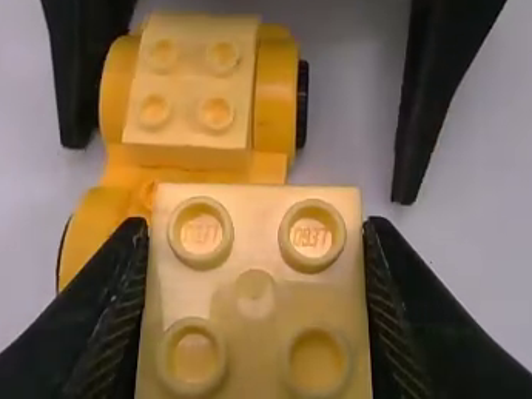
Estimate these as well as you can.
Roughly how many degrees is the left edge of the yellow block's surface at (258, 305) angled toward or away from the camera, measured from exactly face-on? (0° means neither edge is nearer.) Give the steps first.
Normal (right, down, forward): x=0.02, y=-0.23, z=-0.97
Result: Toward the camera by 1 deg
